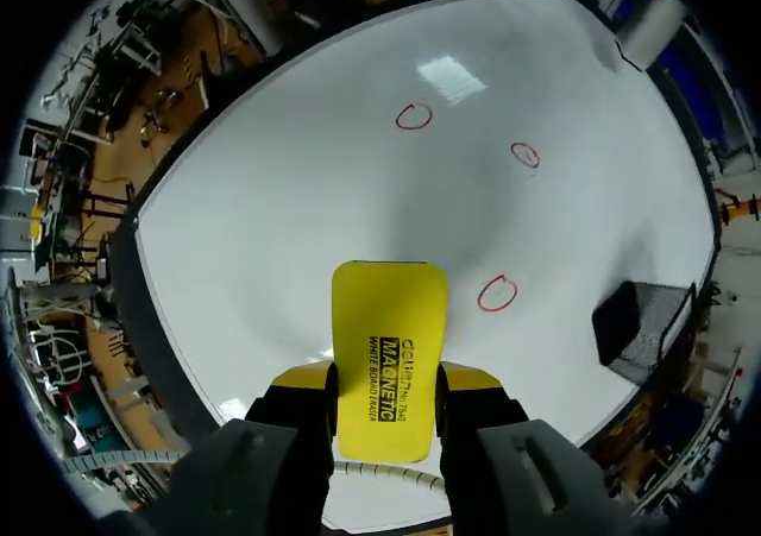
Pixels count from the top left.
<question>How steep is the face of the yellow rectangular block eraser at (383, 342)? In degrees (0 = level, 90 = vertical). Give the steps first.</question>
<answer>Normal (right, down, forward): [-0.02, -0.07, -1.00]
Up: [-0.11, 0.04, -0.99]
Result: 8°</answer>
